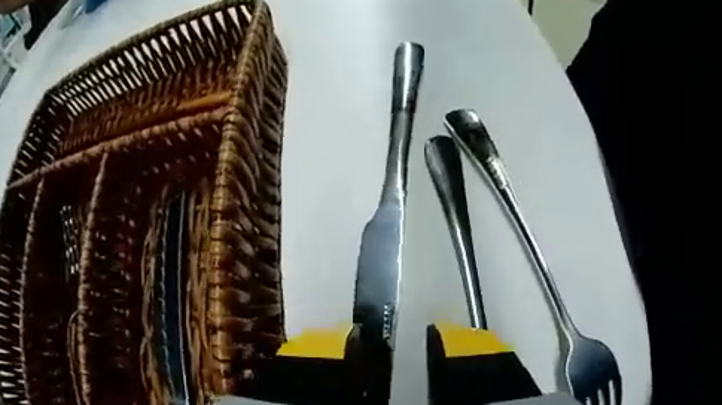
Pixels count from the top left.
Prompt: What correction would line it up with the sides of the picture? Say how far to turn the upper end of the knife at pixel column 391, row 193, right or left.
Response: Turn it left by 8 degrees.

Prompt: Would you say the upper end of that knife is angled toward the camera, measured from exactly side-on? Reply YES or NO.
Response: NO

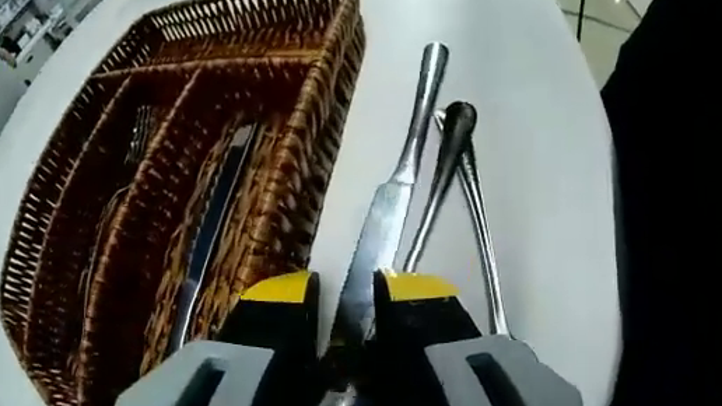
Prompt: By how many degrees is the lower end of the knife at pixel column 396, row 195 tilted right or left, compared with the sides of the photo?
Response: Left by 19 degrees.

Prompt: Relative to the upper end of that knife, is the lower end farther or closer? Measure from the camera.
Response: Closer.

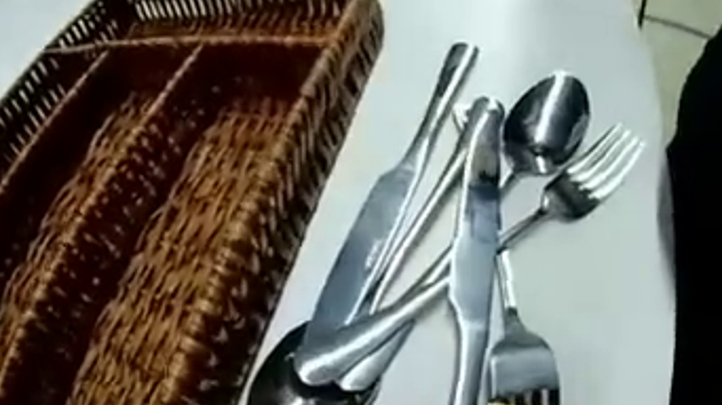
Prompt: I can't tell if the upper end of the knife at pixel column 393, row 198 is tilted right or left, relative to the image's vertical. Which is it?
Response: Right.

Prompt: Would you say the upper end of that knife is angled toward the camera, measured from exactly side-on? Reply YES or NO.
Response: NO

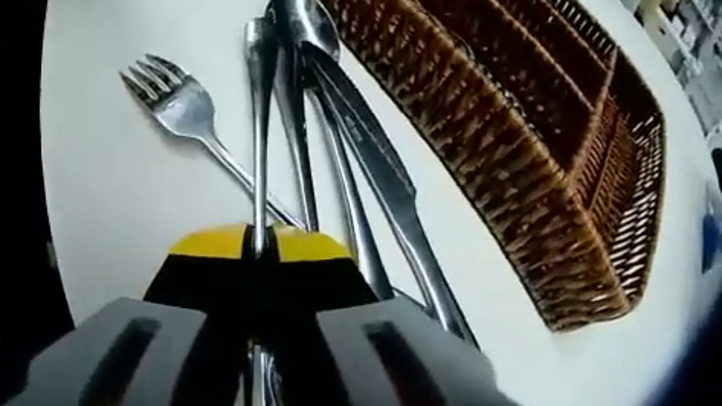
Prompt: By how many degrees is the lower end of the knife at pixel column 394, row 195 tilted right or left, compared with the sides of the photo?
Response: Right by 26 degrees.

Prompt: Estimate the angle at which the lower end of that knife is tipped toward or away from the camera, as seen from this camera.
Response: Toward the camera by 8 degrees.

